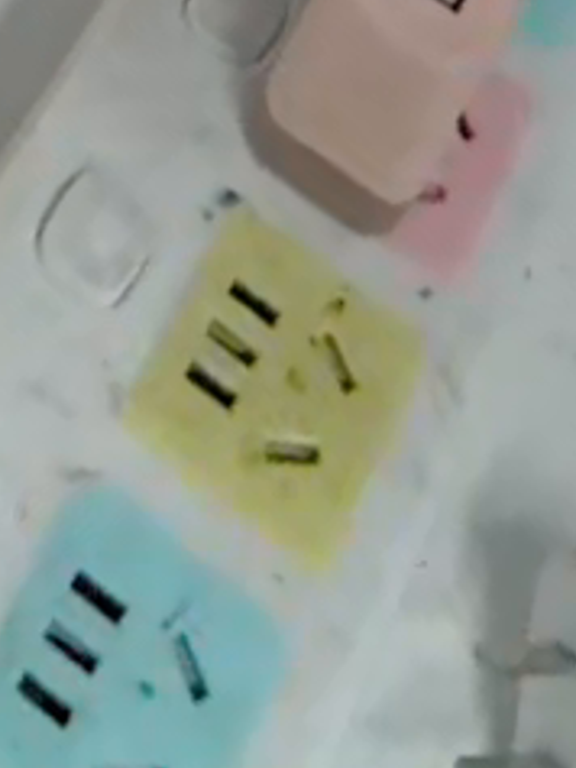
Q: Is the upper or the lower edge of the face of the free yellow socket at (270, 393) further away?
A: upper
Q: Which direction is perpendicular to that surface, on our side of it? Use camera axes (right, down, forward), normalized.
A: (0.26, -0.35, -0.90)
